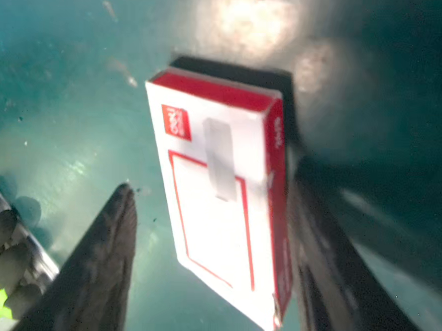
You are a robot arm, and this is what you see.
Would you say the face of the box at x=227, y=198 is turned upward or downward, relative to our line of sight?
down
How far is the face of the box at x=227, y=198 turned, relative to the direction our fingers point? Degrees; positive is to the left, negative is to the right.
33
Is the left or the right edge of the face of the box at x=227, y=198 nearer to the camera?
right
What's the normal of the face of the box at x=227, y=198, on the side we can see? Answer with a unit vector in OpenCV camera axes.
(-0.50, 0.58, -0.64)
